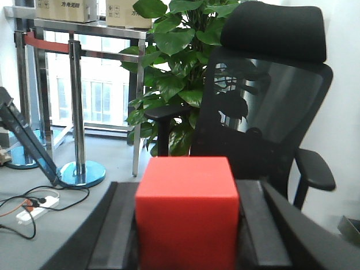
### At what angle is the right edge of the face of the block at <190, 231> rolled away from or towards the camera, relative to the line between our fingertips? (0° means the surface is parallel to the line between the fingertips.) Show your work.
Normal (right, down, forward): [-0.01, 0.37, -0.93]
Line between the fingertips: [1.00, 0.02, 0.00]
Result: 0 degrees.

